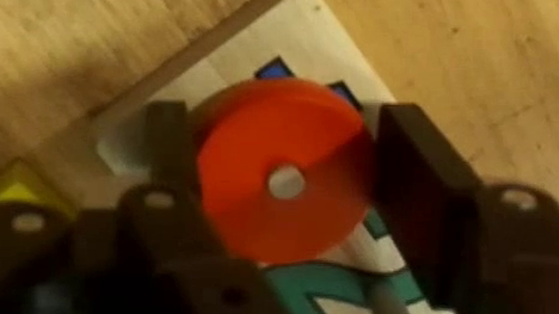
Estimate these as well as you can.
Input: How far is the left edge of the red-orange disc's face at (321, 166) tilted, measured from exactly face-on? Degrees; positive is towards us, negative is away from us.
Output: 17
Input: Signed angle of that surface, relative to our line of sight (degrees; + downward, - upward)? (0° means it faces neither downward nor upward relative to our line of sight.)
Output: 17
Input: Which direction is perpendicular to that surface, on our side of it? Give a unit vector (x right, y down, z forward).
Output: (0.24, 0.28, -0.93)
